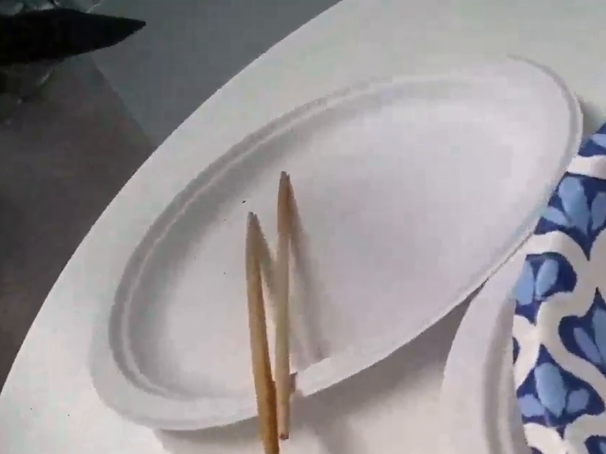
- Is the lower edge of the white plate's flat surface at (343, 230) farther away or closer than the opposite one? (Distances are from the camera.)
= closer
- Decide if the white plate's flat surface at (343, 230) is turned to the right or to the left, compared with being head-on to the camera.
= to the left
